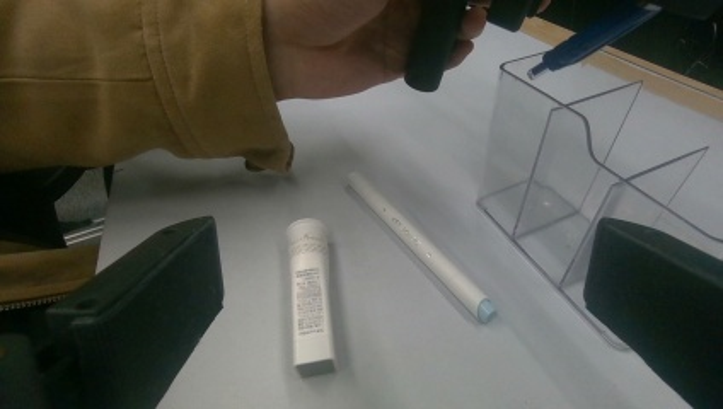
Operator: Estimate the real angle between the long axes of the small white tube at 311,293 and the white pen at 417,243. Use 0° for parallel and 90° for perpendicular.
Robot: 24 deg
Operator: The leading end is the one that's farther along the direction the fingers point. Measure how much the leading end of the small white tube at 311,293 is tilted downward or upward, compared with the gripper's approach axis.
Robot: Upward by 28 deg
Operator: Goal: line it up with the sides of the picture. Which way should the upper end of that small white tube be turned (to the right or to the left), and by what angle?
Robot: Turn it to the right by 3 deg
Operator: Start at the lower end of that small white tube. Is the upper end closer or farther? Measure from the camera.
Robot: Farther
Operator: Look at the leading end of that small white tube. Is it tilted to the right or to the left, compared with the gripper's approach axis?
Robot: To the left
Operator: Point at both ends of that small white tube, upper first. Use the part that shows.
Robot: 306,218 and 315,375
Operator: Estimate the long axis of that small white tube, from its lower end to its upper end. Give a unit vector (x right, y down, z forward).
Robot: (-0.14, -0.71, 0.69)
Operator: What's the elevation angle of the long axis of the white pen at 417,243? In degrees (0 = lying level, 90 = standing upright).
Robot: 0 deg
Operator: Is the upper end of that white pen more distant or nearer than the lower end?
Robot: More distant
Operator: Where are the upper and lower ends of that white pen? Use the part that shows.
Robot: 349,175 and 491,318
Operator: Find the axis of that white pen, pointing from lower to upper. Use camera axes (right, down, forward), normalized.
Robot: (-0.53, -0.56, 0.64)
